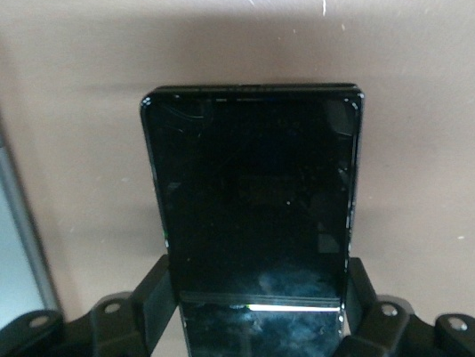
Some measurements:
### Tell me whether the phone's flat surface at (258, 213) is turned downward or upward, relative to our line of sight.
down

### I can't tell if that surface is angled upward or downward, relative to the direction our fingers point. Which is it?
down

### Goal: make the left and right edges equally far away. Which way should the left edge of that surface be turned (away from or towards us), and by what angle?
turn it towards us by 6°

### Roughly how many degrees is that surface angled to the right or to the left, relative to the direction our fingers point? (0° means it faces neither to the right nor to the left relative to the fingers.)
left by 1°

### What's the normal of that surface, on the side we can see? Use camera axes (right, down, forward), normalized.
(-0.14, 0.46, -0.88)

